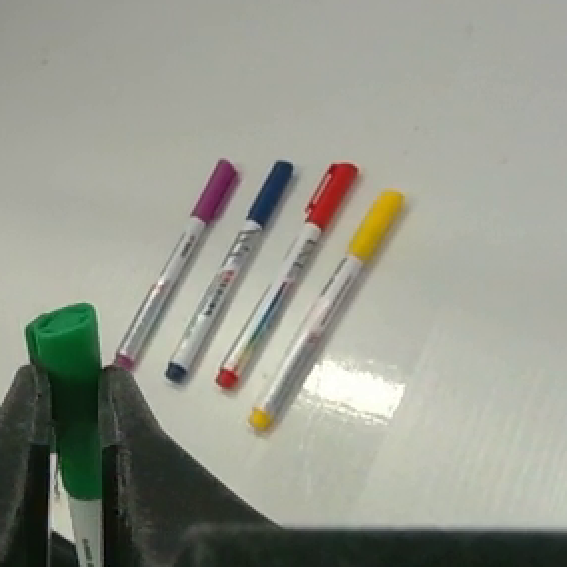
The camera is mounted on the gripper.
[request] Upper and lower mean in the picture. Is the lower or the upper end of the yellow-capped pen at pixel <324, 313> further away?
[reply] upper
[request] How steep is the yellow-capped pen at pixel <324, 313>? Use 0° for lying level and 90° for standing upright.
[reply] 1°
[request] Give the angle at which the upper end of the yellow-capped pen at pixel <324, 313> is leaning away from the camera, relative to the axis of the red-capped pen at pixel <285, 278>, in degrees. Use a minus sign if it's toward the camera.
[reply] -2
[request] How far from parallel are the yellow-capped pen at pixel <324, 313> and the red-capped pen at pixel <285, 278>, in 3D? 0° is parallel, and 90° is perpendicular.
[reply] 3°
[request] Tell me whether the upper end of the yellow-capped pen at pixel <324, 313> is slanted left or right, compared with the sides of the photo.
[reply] right
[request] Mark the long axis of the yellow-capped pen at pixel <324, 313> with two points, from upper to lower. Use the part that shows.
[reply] <396, 190> and <254, 430>
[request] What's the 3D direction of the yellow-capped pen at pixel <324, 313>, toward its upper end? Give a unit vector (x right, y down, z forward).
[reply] (0.48, -0.82, 0.32)
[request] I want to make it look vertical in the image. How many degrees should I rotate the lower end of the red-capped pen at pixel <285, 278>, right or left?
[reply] turn it 29° right
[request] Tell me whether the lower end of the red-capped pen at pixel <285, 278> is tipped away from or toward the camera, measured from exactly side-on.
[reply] toward
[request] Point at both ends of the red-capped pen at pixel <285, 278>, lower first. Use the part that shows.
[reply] <224, 389> and <348, 161>
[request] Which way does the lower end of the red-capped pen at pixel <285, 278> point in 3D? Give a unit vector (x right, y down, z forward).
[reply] (-0.44, 0.83, -0.35)
